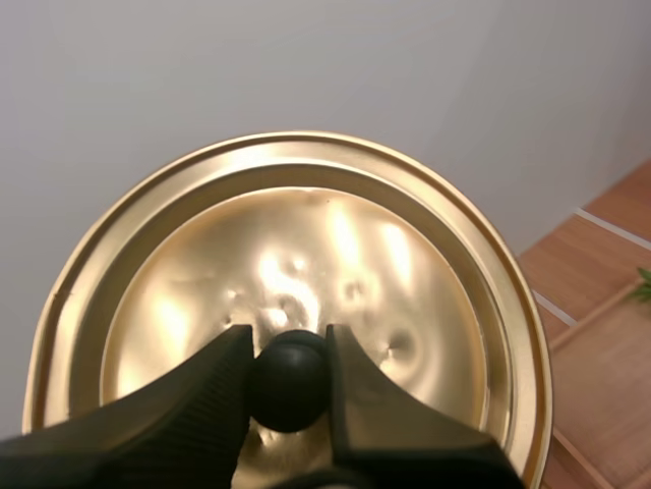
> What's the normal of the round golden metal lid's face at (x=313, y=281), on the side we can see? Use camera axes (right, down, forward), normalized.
[0.00, -0.18, -0.98]
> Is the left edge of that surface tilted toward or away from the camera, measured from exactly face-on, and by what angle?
Away by 2°.
